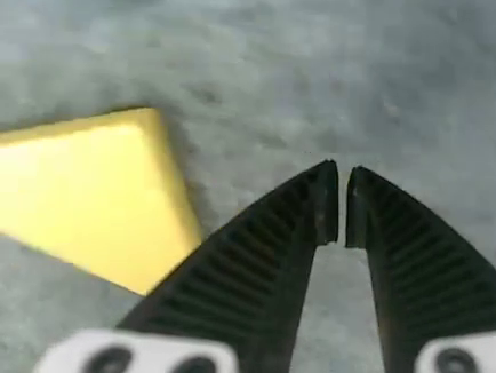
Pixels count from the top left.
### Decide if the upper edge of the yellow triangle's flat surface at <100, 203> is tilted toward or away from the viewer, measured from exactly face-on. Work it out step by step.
Normal (right, down, forward): x=-0.19, y=0.57, z=-0.80
Result: Toward

